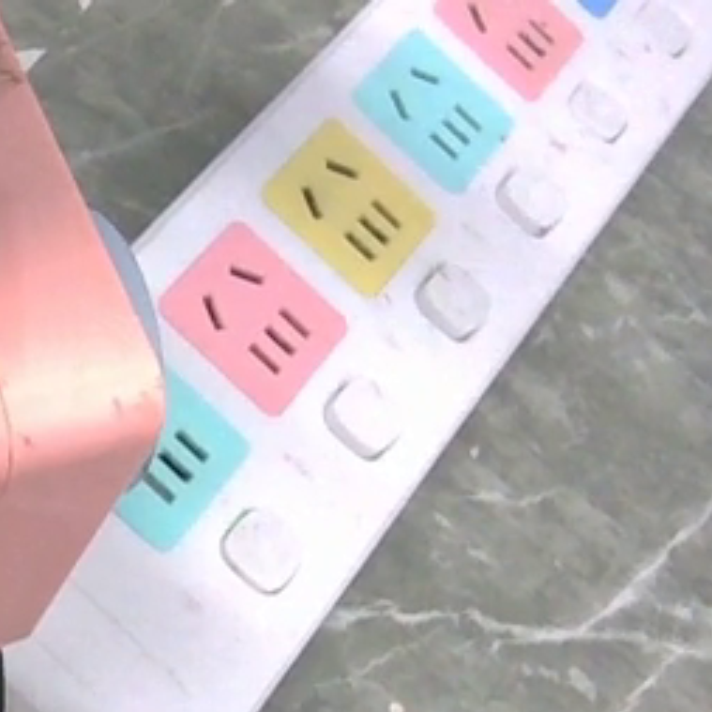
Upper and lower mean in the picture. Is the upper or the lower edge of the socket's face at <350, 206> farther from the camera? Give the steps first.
Normal (right, down, forward): (0.57, -0.46, -0.68)
Result: The upper edge
